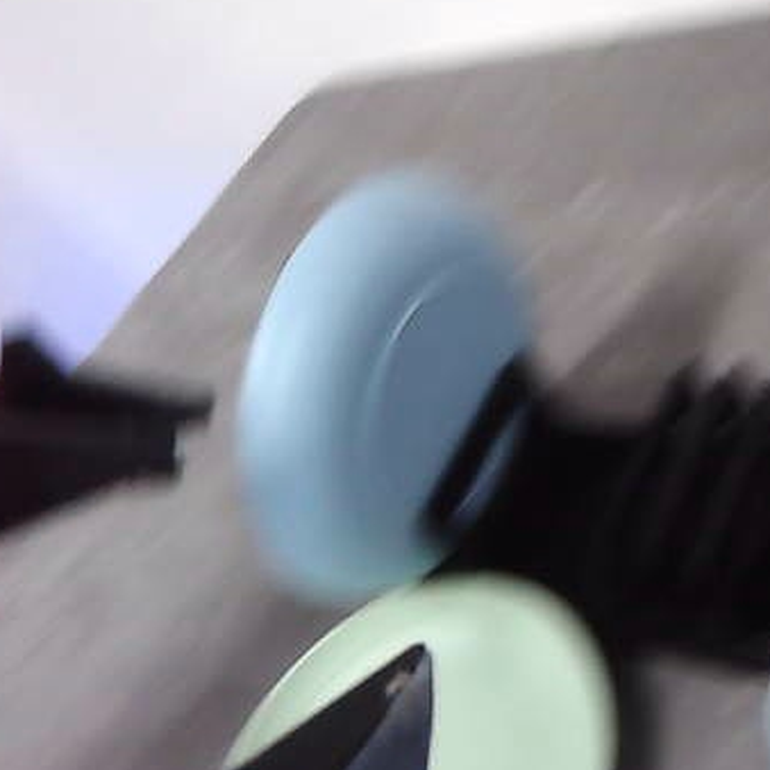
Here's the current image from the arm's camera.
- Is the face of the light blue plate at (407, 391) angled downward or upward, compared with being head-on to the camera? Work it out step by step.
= Normal (right, down, forward): x=0.79, y=0.25, z=-0.57
Result: down
